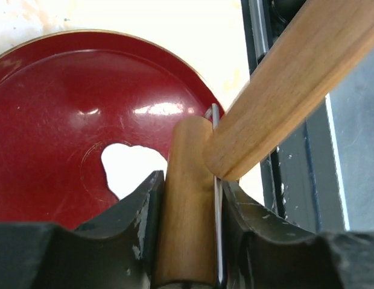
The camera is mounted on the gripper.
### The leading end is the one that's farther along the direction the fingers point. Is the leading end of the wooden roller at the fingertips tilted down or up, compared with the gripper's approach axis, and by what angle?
Down by 9 deg.

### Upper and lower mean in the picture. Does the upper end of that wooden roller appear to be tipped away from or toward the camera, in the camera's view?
Away.

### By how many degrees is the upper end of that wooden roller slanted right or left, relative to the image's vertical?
0 deg.

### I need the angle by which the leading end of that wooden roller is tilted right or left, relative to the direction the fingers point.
0 deg.

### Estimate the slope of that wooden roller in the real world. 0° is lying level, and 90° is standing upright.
36 deg.

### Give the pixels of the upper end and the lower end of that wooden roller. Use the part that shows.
(188, 116) and (188, 288)

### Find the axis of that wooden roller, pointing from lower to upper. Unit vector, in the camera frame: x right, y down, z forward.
(0.01, -0.65, 0.76)

